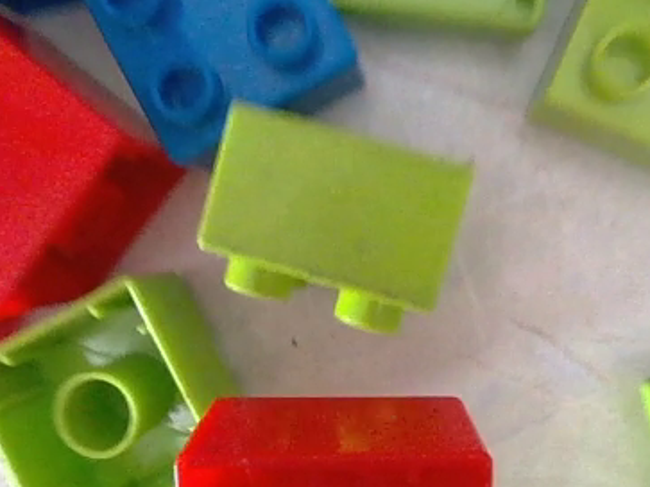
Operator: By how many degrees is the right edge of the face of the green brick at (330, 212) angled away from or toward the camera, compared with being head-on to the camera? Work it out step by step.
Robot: Normal (right, down, forward): [-0.13, 0.01, -0.99]
Result: 7 degrees toward the camera
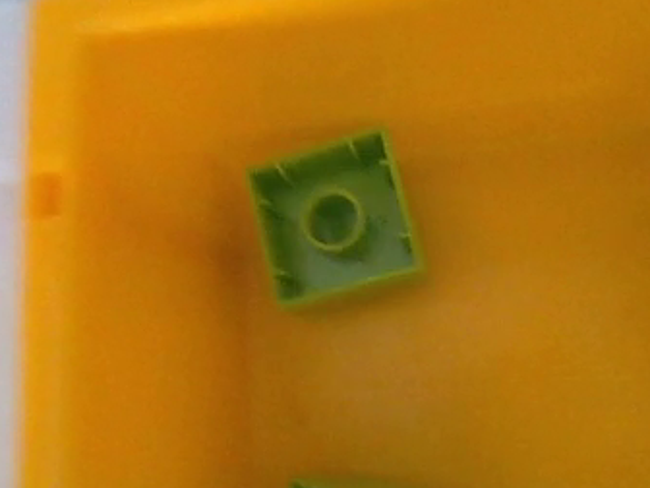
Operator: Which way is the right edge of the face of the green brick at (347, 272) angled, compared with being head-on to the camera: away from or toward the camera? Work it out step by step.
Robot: Normal (right, down, forward): [-0.21, -0.11, -0.97]
Result: toward the camera
